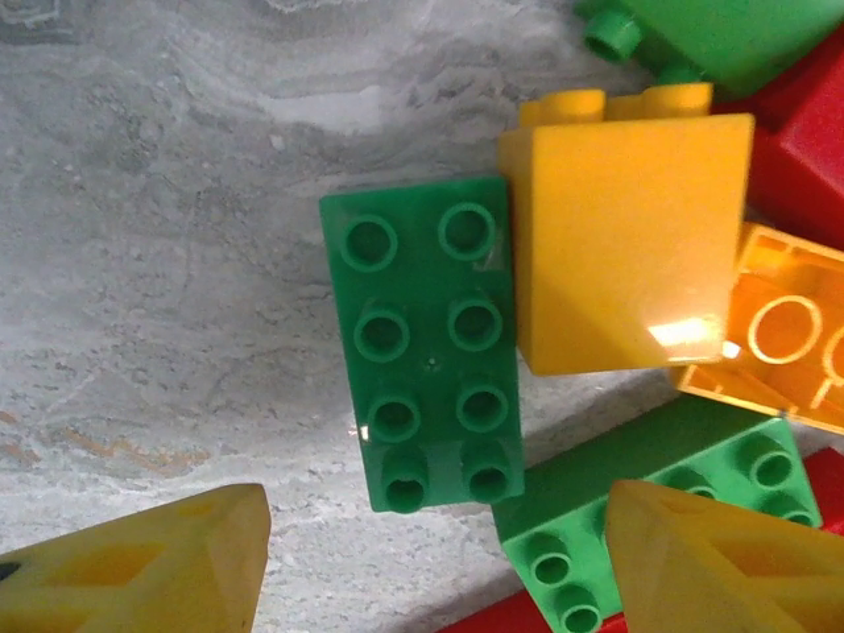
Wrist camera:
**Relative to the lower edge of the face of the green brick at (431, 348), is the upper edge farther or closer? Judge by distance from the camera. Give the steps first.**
Normal (right, down, forward): x=0.00, y=0.29, z=-0.96
Result: closer

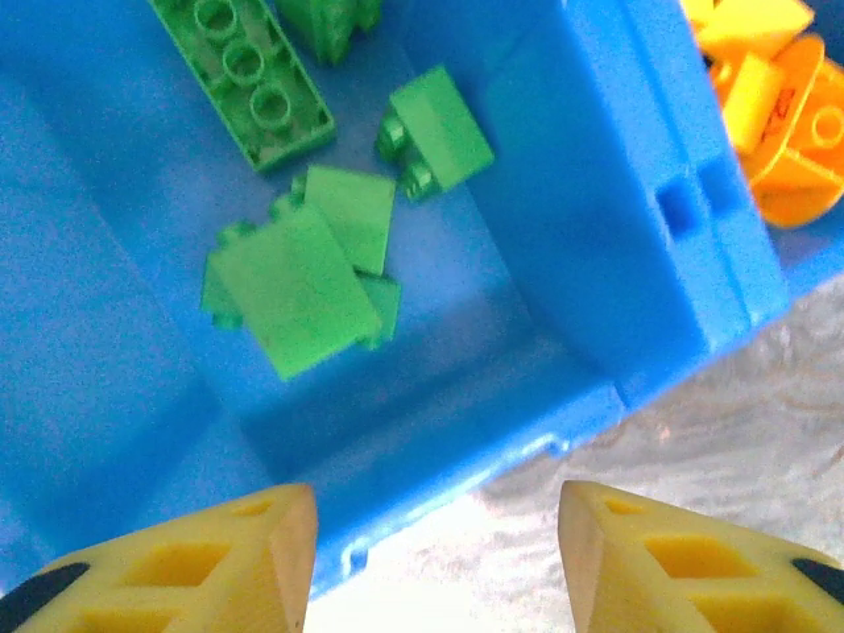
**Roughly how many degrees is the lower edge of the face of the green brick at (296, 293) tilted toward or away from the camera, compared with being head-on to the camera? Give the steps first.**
Normal (right, down, forward): x=0.15, y=0.10, z=-0.98
Result: away by 3°

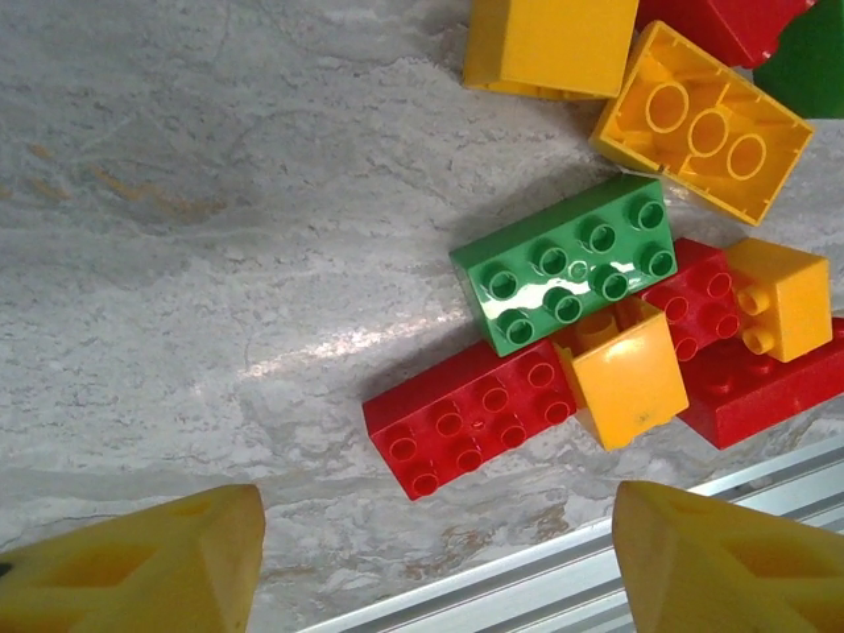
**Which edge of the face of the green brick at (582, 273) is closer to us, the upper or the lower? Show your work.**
Normal (right, down, forward): x=0.20, y=0.33, z=-0.92
Result: upper

